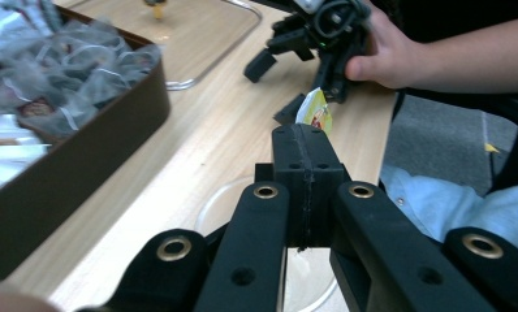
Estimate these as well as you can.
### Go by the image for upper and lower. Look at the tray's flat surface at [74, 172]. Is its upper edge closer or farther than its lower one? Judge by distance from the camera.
Closer.

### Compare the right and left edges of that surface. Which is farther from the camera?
The right edge.

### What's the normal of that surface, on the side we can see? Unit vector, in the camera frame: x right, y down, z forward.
[0.90, 0.38, -0.22]

